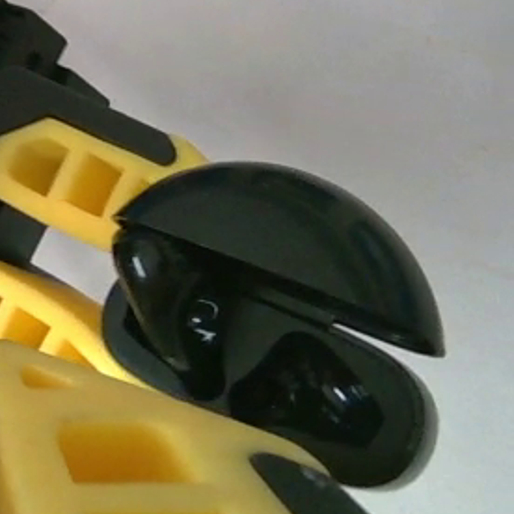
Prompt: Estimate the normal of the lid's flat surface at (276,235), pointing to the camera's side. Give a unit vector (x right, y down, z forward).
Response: (-0.17, -0.11, -0.98)

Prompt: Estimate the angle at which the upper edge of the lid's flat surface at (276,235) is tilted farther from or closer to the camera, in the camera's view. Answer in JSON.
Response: {"direction": "farther", "degrees": 8}

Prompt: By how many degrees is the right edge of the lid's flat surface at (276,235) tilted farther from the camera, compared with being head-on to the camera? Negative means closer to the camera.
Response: -9

